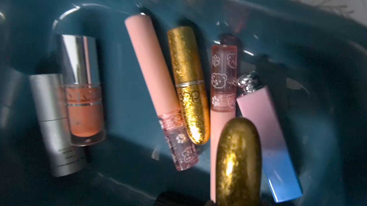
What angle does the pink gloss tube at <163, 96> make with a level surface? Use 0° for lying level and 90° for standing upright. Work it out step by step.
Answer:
Ends: lower <187, 168>; upper <136, 14>
Axis, upper to lower (right, down, forward): [0.31, 0.95, 0.04]
Up: [-0.42, 0.16, -0.90]
Result: 1 deg
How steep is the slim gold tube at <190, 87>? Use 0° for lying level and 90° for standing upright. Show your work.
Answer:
Ends: upper <178, 27>; lower <202, 144>
Axis, lower to upper (right, down, forward): [-0.21, -0.98, -0.04]
Up: [-0.42, 0.16, -0.90]
Result: 2 deg
